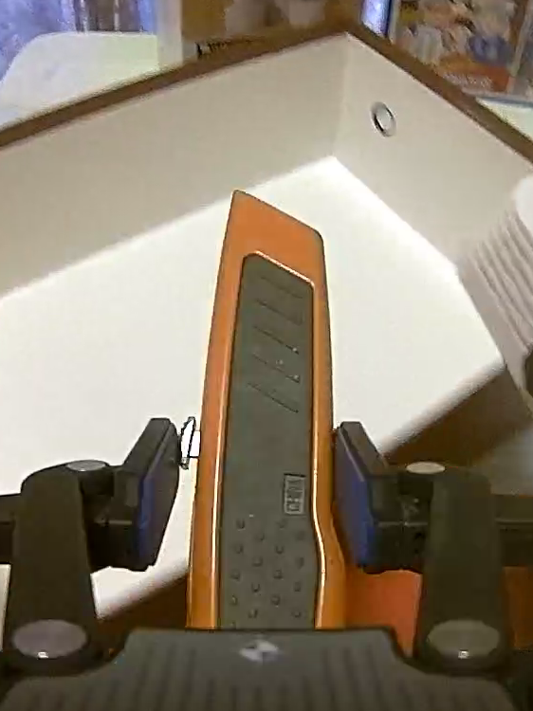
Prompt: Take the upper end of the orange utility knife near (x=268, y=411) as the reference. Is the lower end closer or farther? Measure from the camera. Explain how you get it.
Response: Ends: lower (x=266, y=629); upper (x=269, y=191)
Axis, upper to lower (right, down, forward): [-0.01, 0.84, -0.54]
Result: Closer

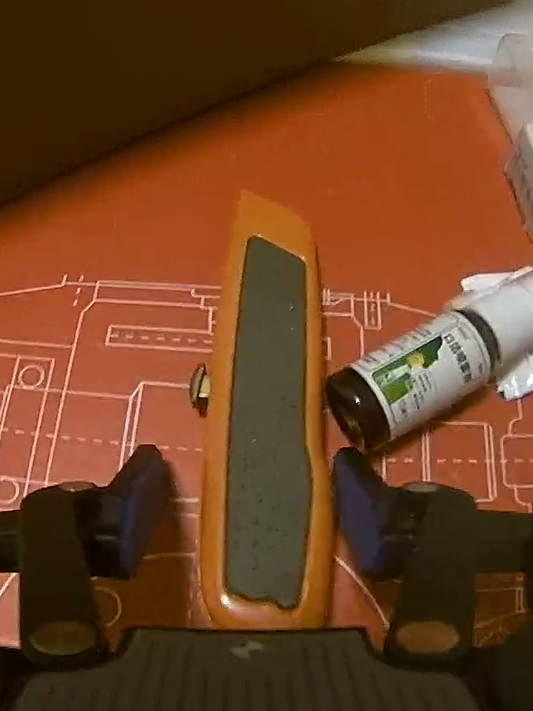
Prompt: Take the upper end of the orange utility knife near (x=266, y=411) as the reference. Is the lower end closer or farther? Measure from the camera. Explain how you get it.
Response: Ends: lower (x=257, y=629); upper (x=272, y=192)
Axis, upper to lower (right, down, forward): [-0.03, 0.88, -0.48]
Result: Closer

